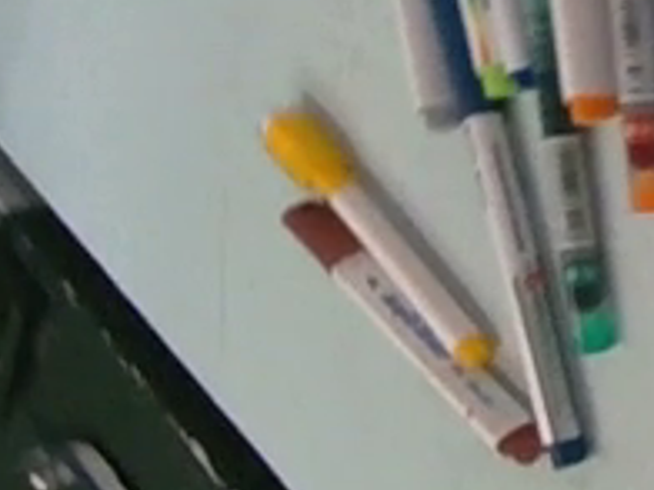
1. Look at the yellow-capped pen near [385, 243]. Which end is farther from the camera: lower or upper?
Upper.
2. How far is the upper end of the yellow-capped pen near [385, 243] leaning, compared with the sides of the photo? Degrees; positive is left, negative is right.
40
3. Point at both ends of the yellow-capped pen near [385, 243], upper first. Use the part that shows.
[277, 112] and [487, 365]
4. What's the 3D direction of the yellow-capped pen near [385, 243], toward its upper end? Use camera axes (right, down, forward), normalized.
x=-0.47, y=-0.66, z=0.58
